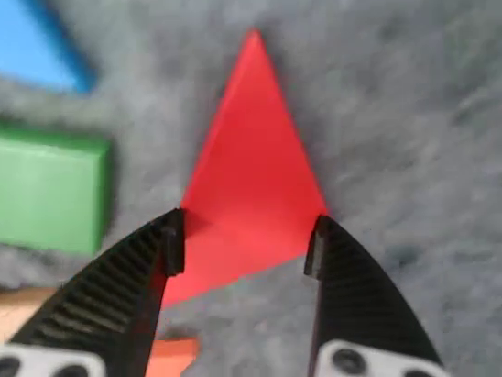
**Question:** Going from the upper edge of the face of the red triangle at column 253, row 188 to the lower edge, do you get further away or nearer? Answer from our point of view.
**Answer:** Further away

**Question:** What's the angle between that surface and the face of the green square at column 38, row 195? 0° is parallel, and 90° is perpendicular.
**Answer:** 1°

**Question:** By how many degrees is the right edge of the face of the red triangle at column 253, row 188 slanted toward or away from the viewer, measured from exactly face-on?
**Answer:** Away by 5°

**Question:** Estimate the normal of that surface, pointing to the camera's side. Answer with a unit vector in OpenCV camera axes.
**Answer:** (0.07, 0.55, -0.83)

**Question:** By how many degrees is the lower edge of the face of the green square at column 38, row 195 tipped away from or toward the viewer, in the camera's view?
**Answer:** Away by 36°

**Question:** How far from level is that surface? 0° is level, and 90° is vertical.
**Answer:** 2°

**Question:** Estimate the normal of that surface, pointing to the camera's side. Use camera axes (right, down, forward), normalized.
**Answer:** (0.05, 0.55, -0.84)

